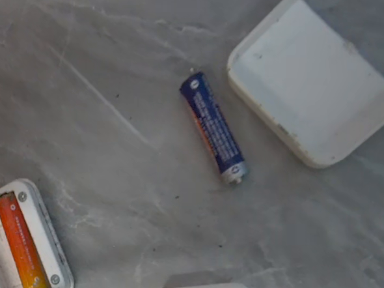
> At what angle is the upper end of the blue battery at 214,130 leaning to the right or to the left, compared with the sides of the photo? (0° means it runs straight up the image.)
26 deg left
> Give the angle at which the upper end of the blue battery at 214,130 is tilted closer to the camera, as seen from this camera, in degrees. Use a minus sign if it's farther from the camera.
-14
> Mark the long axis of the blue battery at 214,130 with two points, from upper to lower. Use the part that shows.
188,77 and 240,182
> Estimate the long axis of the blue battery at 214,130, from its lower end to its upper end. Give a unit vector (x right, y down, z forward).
x=-0.47, y=-0.85, z=0.25
